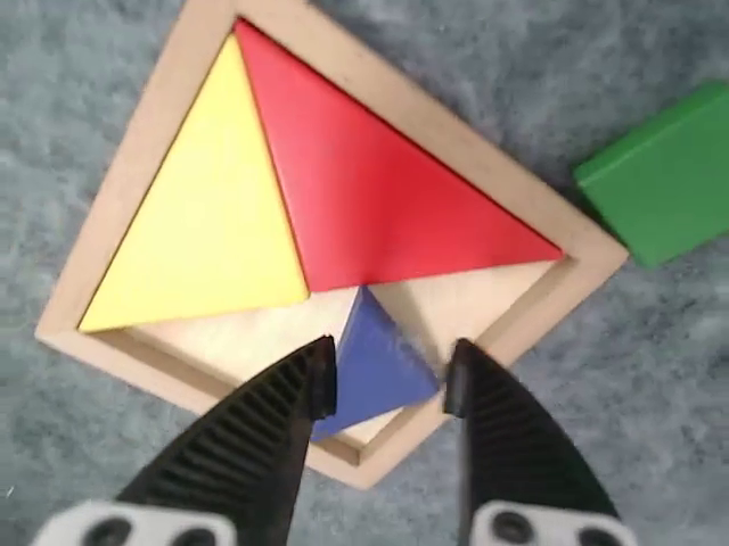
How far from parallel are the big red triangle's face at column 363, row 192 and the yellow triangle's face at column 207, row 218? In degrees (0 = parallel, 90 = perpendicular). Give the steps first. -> Normal (right, down, forward): [-0.03, 0.51, -0.86]
Other normal: [-0.02, 0.49, -0.87]
Result: 2 deg
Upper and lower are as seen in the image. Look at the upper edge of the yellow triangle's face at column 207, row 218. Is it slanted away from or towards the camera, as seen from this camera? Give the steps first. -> Normal (right, down, forward): [-0.02, 0.49, -0.87]
Result: towards the camera
